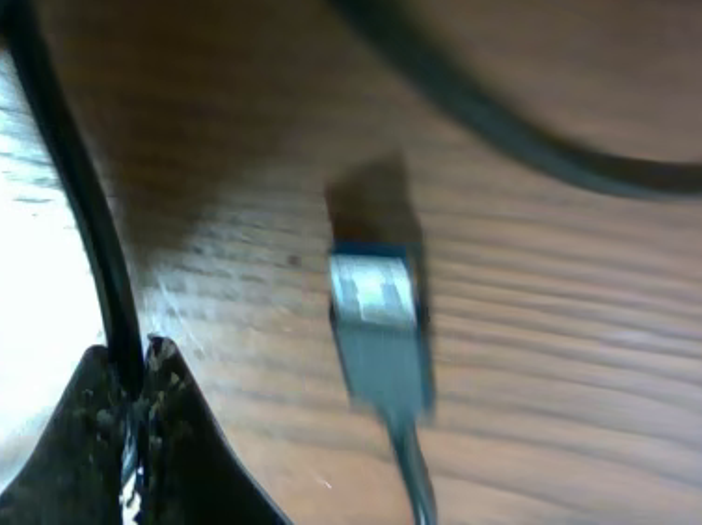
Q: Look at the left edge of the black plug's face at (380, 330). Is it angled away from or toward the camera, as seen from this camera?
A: toward
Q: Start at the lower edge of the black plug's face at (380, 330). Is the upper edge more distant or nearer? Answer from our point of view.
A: nearer
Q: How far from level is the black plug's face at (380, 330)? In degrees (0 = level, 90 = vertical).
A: 4°
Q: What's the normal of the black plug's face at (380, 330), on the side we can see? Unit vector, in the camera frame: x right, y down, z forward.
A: [0.21, 0.62, -0.76]
